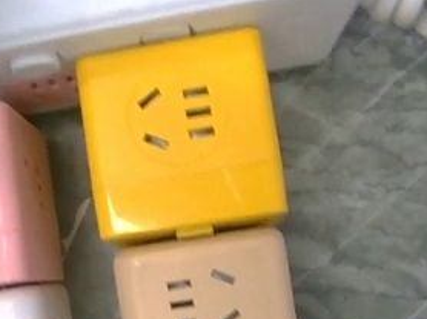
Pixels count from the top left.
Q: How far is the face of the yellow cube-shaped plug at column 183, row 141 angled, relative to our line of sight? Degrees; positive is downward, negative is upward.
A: -8
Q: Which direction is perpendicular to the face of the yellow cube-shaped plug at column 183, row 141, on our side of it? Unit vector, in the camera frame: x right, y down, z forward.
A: (0.03, -0.12, -0.99)
